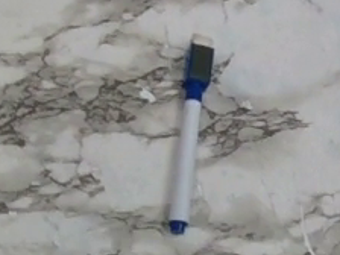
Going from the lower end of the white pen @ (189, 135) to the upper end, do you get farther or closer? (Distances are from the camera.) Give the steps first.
Ends: upper (202, 35); lower (176, 234)
Axis, lower to upper (right, down, forward): [0.13, -0.93, 0.35]
Result: farther

